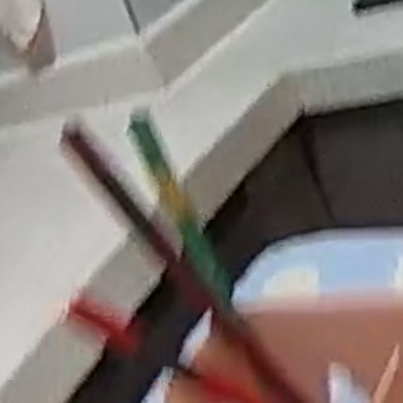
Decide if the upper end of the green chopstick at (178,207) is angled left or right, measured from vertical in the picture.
Left.

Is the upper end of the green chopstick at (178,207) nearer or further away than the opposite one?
Further away.

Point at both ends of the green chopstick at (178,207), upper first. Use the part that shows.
(133,113) and (225,301)

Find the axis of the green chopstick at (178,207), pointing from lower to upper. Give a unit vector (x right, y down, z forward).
(-0.45, -0.87, 0.19)

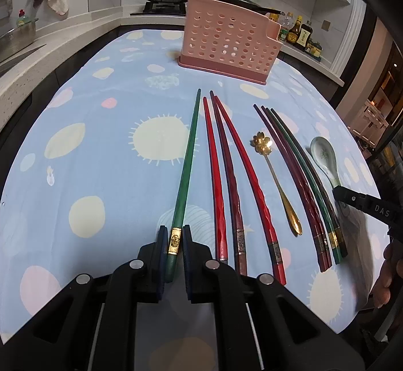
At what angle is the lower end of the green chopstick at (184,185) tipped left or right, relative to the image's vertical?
Left by 9°.

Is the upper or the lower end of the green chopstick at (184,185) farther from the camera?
Upper.

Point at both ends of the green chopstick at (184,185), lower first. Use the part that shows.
(167,282) and (199,88)

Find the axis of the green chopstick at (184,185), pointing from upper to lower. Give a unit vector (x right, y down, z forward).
(-0.09, 0.85, -0.53)

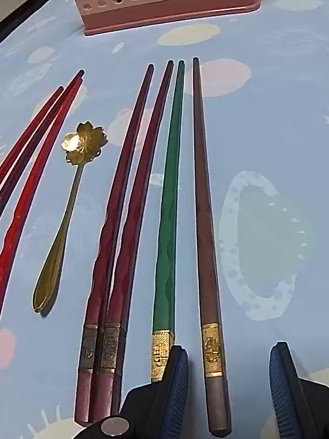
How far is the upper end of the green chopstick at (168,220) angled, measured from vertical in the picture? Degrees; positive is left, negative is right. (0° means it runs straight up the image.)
-3

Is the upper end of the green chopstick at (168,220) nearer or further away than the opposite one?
Further away.

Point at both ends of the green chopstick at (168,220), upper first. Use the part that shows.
(182,61) and (162,380)

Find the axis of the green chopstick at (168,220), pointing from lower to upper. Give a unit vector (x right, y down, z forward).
(0.05, -0.80, 0.60)

